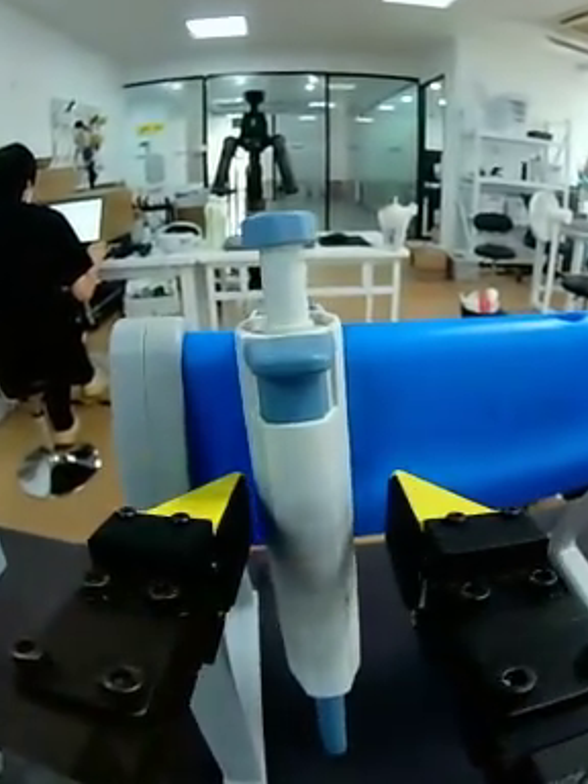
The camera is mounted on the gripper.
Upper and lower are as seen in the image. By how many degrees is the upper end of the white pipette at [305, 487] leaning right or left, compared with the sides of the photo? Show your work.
Ends: upper [278, 210]; lower [340, 754]
Result: 7 degrees left.
